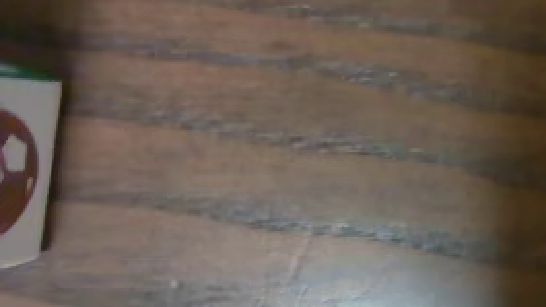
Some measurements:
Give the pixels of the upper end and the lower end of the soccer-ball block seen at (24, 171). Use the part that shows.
(31, 72) and (18, 268)

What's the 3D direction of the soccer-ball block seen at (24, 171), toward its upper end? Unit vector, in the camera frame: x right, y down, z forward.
[0.20, -0.96, -0.21]

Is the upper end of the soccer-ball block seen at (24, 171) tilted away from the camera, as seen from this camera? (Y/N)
N

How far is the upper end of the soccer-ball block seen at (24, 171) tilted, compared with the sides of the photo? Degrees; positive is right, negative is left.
4

